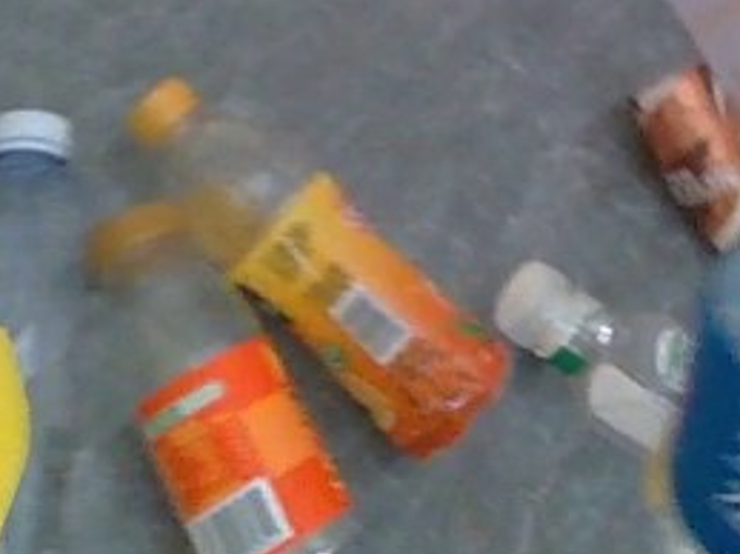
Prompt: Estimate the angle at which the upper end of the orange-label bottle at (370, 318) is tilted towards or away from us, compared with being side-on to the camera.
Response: 8 degrees towards

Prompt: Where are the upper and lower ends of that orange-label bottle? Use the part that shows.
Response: (272, 215) and (470, 423)

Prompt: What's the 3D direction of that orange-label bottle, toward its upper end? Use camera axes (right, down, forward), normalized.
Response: [-0.70, -0.71, -0.12]

